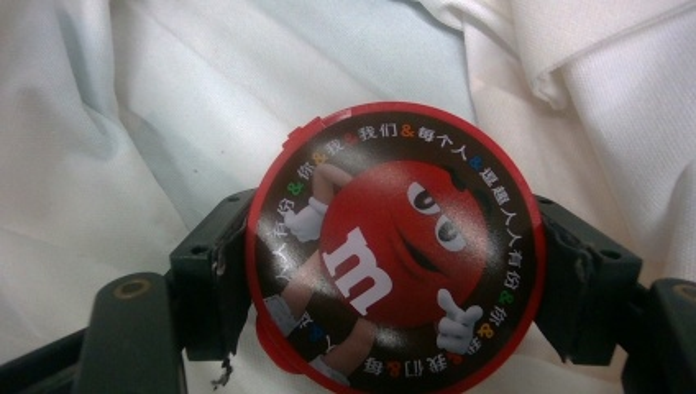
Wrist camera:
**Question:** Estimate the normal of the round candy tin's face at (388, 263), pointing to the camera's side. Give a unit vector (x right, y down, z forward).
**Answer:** [-0.01, -0.07, -1.00]

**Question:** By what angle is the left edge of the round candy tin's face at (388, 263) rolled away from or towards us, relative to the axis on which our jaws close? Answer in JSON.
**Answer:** {"direction": "away", "degrees": 1}

